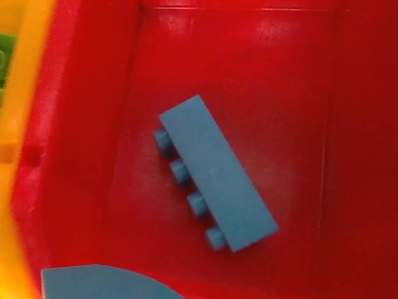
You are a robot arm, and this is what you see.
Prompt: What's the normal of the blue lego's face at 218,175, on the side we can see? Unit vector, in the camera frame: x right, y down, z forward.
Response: (0.01, -0.30, -0.95)

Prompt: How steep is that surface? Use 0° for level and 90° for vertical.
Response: 1 degree.

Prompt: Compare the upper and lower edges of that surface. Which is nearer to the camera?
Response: Lower.

